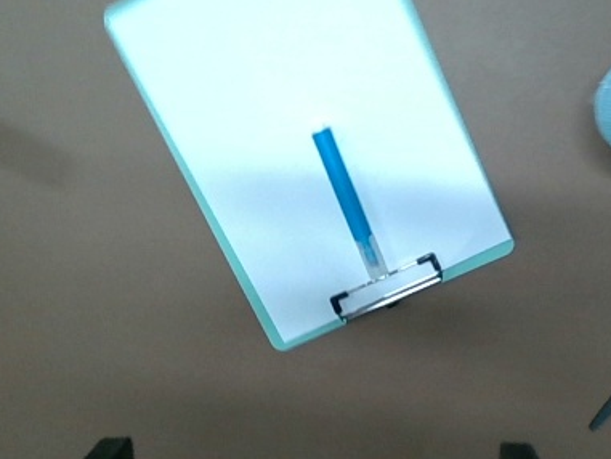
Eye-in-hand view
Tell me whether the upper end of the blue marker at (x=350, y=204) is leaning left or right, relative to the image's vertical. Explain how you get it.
Ends: upper (x=319, y=130); lower (x=381, y=277)
Result: left

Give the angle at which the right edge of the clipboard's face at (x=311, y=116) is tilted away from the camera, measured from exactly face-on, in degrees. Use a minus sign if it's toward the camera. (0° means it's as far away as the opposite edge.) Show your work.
Normal (right, down, forward): [-0.14, 0.20, -0.97]
Result: -8

